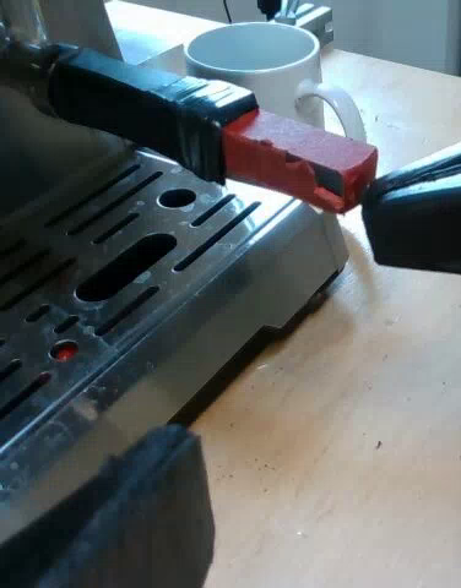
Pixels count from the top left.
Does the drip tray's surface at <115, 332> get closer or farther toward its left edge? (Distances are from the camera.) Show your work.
Normal (right, down, forward): (-0.15, -0.78, -0.61)
Result: farther
